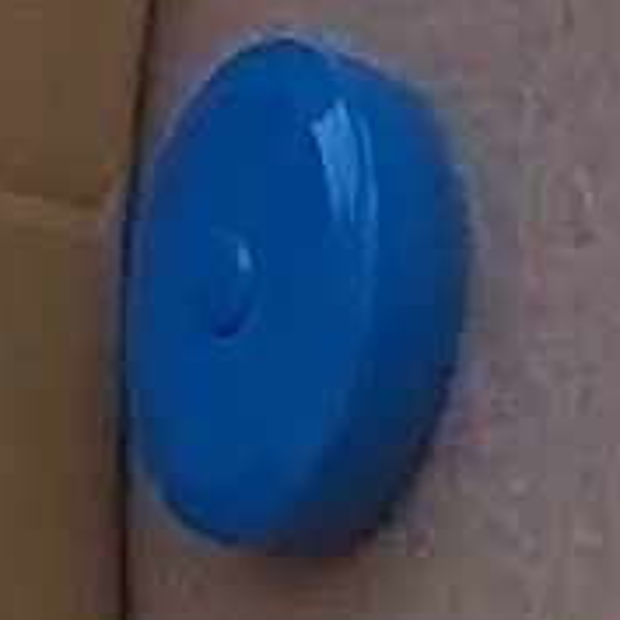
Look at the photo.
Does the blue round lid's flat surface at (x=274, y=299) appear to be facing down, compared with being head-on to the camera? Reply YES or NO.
NO
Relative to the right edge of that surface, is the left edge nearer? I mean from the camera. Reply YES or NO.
NO
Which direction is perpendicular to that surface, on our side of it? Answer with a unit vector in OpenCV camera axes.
x=-0.79, y=-0.16, z=-0.59
